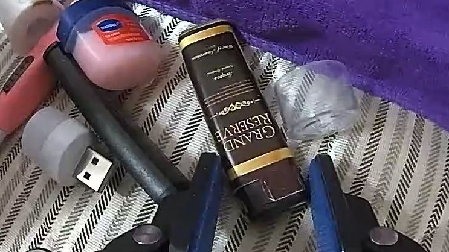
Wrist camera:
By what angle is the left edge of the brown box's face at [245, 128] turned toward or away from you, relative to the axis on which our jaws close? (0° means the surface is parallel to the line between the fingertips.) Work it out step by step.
Normal (right, down, forward): x=-0.12, y=-0.33, z=-0.94
Line between the fingertips: x=0.99, y=0.01, z=-0.11
Result: Away by 1°.

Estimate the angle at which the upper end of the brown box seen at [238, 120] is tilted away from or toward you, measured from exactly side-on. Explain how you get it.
Ends: upper [195, 26]; lower [284, 212]
Axis, lower to upper (right, down, forward): x=-0.39, y=-0.85, z=0.35
Result: Away by 22°.

